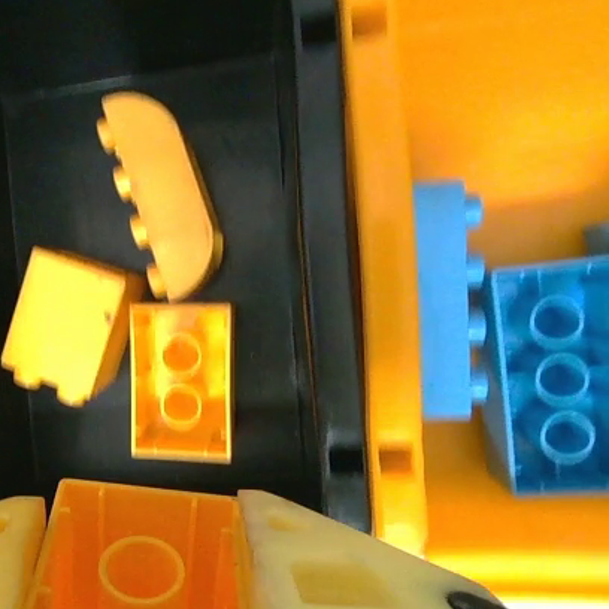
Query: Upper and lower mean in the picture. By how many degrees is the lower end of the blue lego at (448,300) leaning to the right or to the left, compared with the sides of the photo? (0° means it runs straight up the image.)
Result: 3° to the right
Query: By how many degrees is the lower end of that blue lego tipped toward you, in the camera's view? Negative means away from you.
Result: -2
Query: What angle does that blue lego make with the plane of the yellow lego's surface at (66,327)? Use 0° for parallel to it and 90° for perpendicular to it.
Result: 1°
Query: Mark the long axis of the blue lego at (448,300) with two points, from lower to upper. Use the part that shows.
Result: (454,419) and (441,180)
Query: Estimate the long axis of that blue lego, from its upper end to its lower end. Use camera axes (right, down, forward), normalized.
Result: x=0.06, y=1.00, z=0.03
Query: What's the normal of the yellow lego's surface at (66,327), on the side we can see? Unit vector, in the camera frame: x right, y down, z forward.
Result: x=0.05, y=0.05, z=-1.00
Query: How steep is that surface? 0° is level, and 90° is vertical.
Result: 0°
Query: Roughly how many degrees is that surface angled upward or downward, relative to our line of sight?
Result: 5° downward
